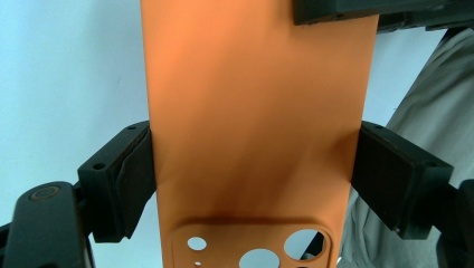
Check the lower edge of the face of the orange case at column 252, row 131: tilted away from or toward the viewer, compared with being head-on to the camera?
away
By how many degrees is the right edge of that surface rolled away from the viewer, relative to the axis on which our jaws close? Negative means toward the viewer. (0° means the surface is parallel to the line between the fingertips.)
0
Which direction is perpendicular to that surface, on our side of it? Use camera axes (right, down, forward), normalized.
x=0.01, y=0.27, z=-0.96
